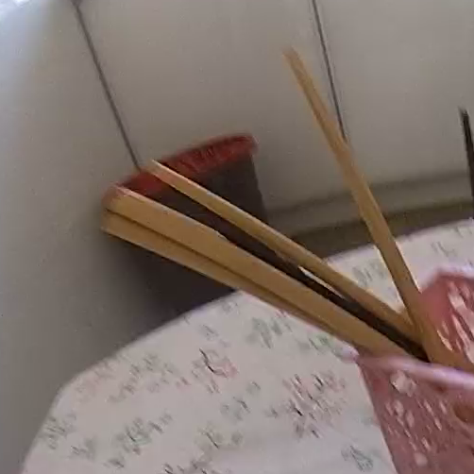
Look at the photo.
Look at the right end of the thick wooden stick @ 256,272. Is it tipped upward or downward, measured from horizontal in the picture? Downward
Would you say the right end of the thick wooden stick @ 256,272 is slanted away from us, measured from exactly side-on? Yes
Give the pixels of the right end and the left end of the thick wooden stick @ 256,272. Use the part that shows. 400,362 and 110,193
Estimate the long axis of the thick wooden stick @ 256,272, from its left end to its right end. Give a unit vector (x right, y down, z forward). [0.82, 0.54, 0.18]
